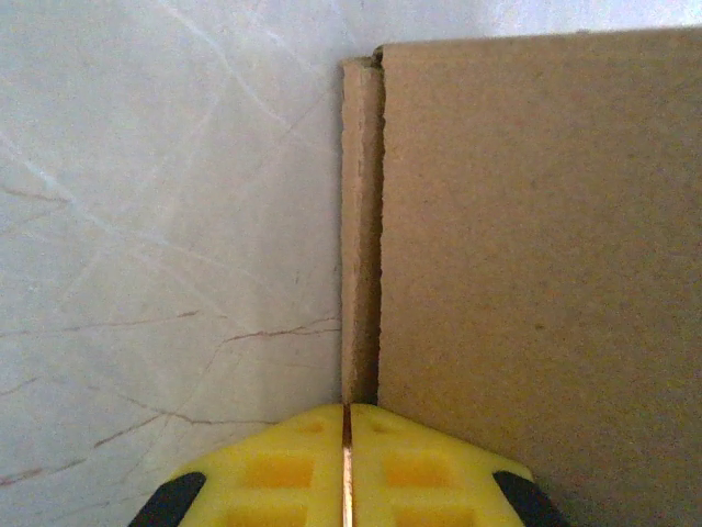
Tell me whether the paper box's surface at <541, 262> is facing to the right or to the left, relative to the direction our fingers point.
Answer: left
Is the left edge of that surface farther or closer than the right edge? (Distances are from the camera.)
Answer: farther
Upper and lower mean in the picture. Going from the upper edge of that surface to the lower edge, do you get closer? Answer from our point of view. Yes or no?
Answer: no
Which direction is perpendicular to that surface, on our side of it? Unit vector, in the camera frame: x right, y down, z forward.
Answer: (-0.58, 0.26, -0.77)
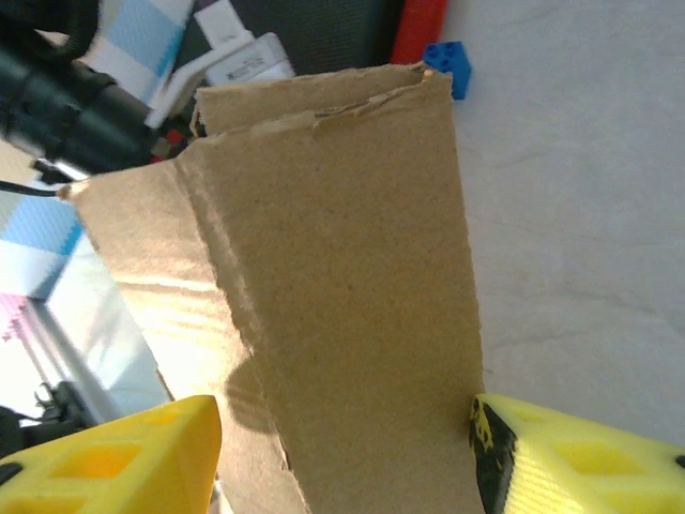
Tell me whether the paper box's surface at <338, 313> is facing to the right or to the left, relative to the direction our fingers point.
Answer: right
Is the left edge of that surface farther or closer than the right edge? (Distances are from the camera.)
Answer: closer
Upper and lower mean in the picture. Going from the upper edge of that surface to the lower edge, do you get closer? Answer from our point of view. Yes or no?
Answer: no
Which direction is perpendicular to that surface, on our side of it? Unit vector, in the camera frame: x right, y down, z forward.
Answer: (0.36, 0.24, -0.90)
